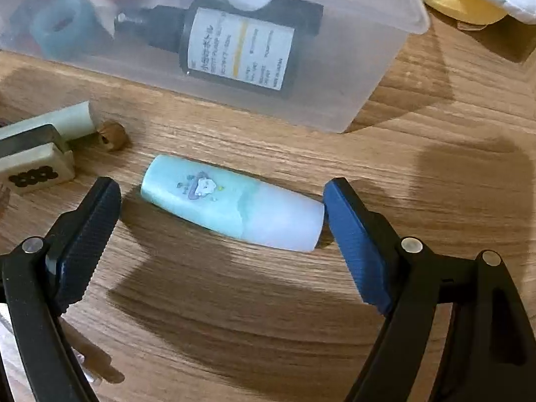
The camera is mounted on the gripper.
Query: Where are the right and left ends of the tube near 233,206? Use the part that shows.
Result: 323,230 and 144,175
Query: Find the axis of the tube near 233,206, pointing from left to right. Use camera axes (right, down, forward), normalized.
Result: [0.96, 0.28, 0.01]
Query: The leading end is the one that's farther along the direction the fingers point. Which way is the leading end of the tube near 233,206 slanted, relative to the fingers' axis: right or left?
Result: Left
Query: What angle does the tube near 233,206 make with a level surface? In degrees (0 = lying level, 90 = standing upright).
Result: 2 deg
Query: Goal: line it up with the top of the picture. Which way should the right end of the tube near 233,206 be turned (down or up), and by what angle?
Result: Turn it 17 deg up
